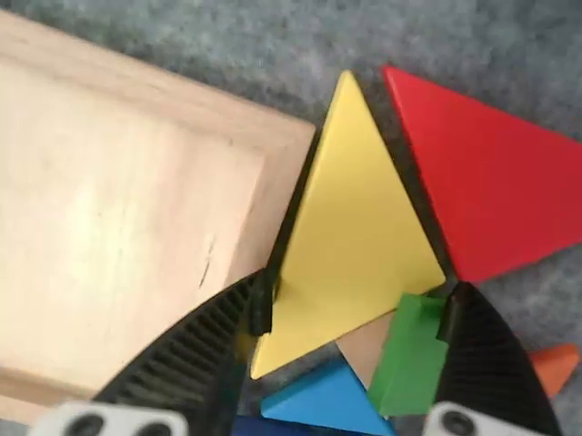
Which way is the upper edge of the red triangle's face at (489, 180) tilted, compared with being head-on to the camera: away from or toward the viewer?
toward the viewer
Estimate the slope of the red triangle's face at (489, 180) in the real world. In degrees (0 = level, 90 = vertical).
1 degree
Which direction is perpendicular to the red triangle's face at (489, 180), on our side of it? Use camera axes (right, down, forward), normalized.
(0.00, 0.30, -0.95)
